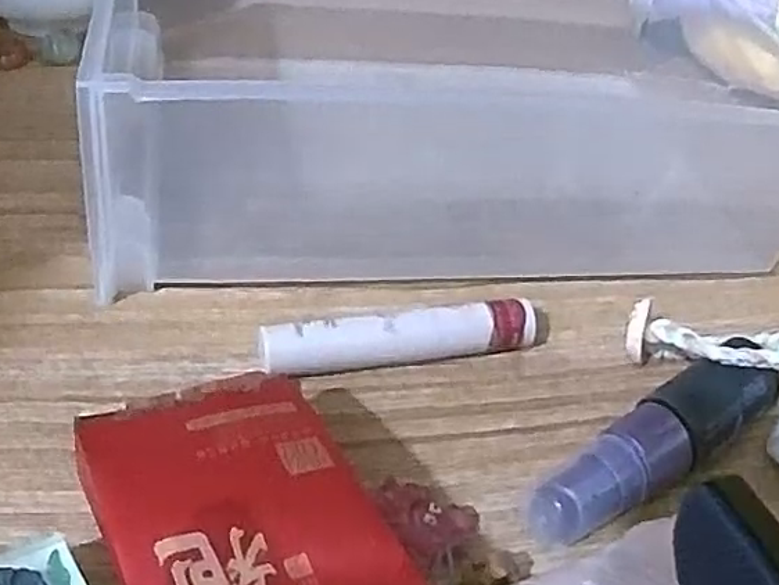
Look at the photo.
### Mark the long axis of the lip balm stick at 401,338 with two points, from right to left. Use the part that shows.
543,320 and 258,355

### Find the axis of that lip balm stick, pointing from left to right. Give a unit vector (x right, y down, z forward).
x=0.95, y=-0.10, z=0.30

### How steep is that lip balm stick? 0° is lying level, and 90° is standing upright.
1°

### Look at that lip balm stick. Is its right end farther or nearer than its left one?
farther

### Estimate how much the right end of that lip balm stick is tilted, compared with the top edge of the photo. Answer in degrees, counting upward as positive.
7

